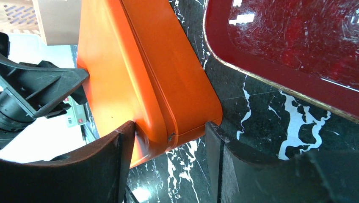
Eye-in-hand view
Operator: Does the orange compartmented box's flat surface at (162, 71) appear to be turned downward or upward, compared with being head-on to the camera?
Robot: up
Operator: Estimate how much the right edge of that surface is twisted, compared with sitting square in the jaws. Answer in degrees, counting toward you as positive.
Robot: -24
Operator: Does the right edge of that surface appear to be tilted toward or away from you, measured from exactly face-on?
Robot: away
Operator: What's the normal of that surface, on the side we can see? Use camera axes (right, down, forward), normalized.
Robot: [0.41, -0.39, -0.82]
